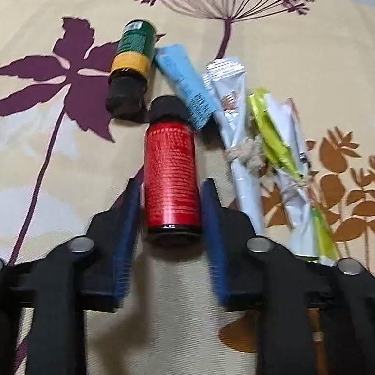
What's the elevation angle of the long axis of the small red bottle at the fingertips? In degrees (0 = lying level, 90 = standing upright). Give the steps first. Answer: Ends: upper column 166, row 95; lower column 174, row 247
Axis, lower to upper (right, down, forward): x=-0.07, y=-0.88, z=0.47
Up: x=0.01, y=-0.45, z=-0.89
Result: 1°
